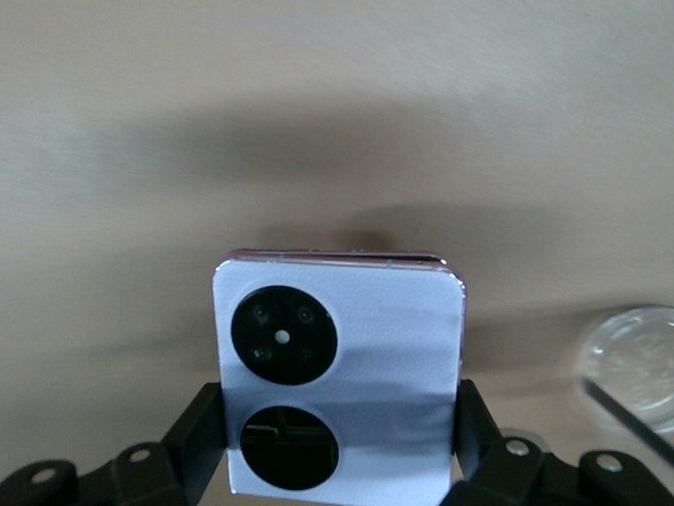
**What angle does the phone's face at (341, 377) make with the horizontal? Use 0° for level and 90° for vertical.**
4 deg

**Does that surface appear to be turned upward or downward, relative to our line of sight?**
downward

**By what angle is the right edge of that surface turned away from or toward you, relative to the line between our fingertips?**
6 deg toward me

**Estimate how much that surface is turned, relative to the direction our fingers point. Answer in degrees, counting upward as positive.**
-6

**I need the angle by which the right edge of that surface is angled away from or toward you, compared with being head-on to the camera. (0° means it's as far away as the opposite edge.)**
10 deg toward me

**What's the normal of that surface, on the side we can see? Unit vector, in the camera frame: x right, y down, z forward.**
[-0.16, 0.26, -0.95]

